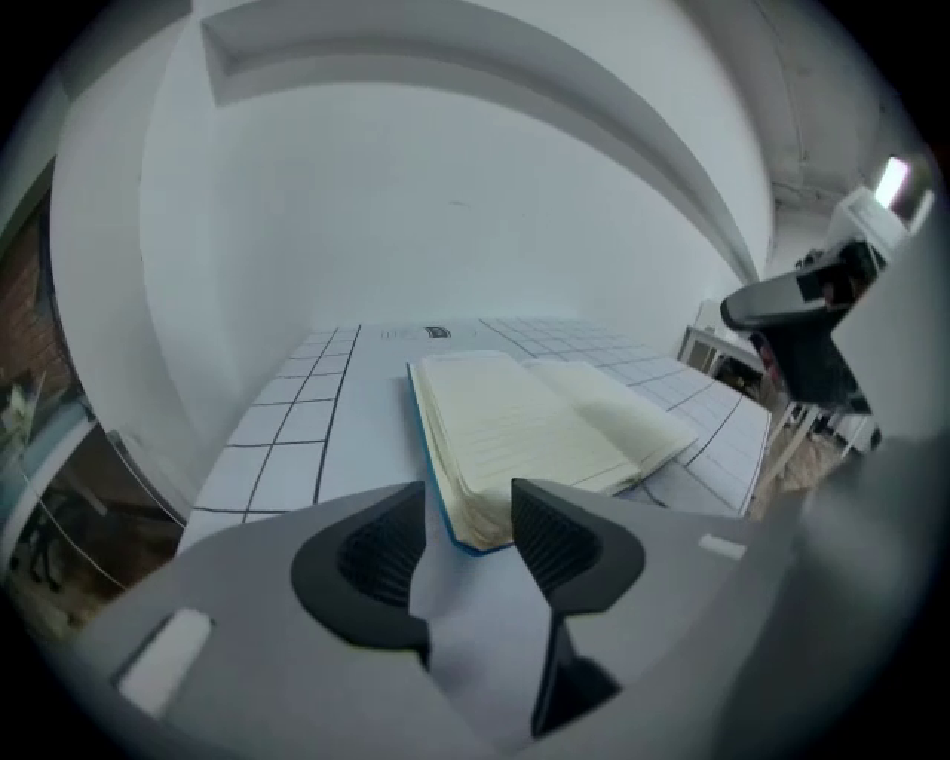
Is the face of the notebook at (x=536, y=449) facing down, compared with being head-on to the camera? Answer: No
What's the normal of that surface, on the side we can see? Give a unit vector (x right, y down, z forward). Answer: [0.06, -0.86, -0.51]
